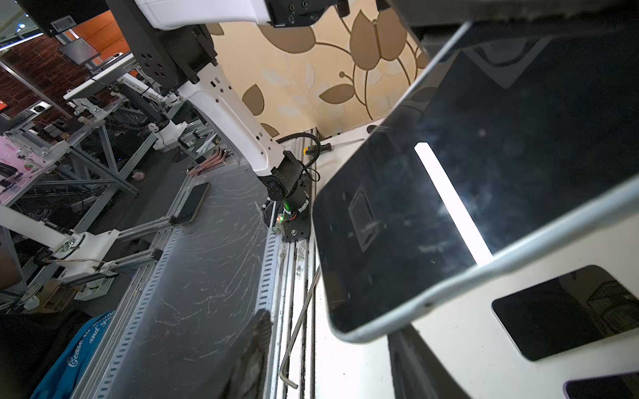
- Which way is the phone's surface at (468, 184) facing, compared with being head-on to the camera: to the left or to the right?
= left
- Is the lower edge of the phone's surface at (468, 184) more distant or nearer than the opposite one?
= nearer
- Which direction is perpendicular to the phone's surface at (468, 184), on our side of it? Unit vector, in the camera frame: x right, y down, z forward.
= x=-0.78, y=-0.37, z=-0.50
